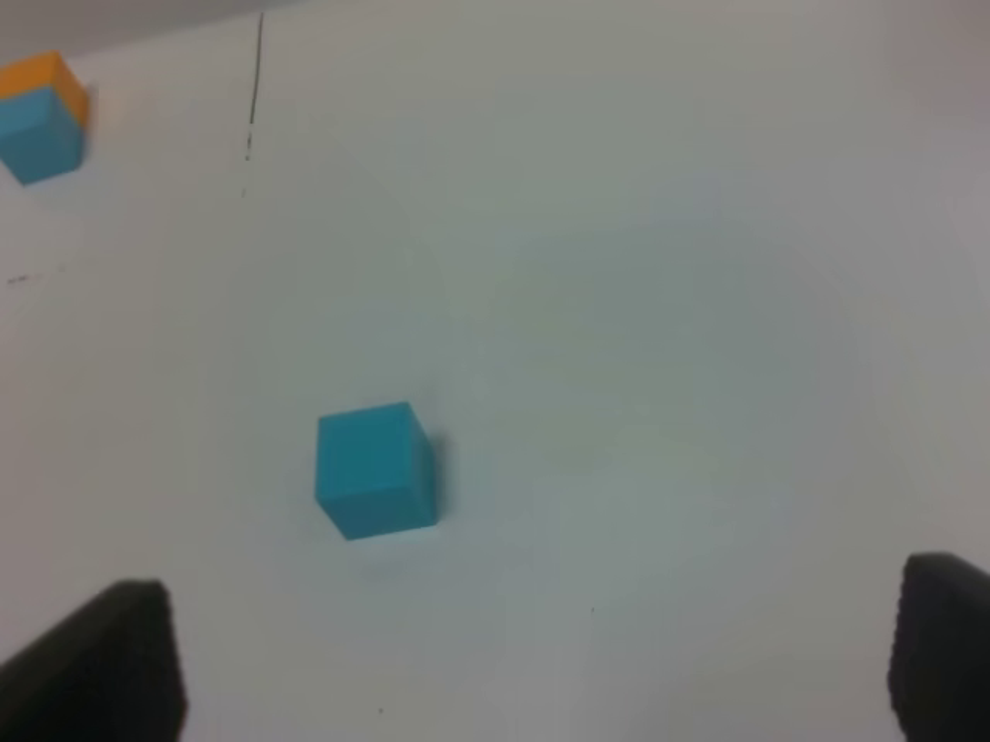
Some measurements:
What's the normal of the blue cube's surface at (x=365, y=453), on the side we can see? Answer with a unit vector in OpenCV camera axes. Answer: x=-0.15, y=-0.59, z=-0.79
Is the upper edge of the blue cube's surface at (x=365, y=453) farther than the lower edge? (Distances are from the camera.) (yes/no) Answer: yes
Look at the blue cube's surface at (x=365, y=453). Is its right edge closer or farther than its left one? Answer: closer
